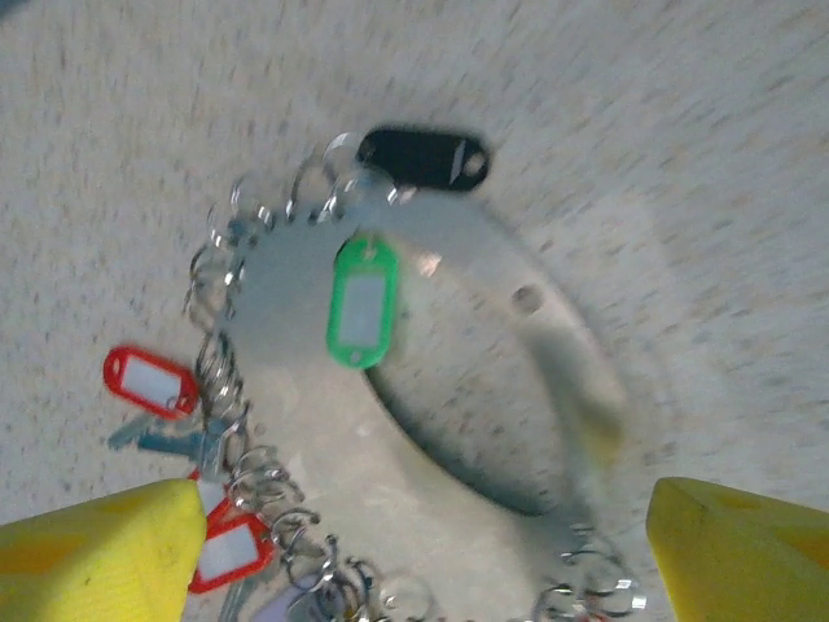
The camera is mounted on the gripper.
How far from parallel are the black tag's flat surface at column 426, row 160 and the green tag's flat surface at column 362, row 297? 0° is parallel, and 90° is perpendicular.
11 degrees
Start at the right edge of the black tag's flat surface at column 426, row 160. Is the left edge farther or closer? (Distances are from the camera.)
Farther
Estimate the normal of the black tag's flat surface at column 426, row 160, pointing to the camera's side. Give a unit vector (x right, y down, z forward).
[-0.22, -0.03, -0.97]
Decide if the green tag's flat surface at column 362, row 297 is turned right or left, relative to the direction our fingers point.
Left
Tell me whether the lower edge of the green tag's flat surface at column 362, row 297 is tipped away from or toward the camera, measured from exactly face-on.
Toward the camera
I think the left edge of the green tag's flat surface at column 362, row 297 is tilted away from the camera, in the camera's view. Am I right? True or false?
True
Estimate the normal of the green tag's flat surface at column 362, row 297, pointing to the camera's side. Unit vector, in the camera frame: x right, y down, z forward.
[-0.15, -0.21, -0.96]
